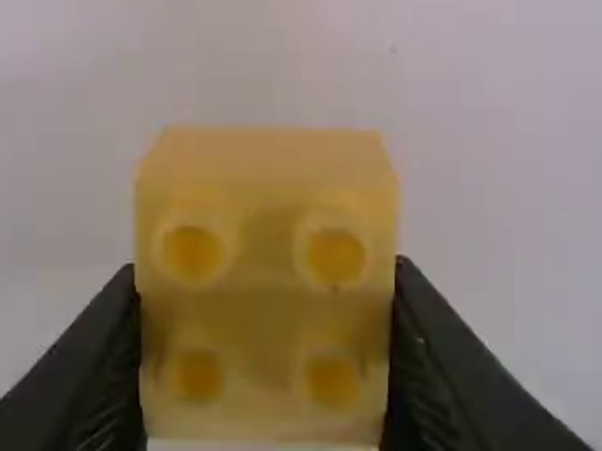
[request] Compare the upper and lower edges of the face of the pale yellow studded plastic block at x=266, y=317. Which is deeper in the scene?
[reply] lower
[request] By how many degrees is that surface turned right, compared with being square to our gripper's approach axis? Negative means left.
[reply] -1
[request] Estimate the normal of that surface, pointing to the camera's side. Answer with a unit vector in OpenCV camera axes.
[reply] x=0.04, y=0.36, z=-0.93
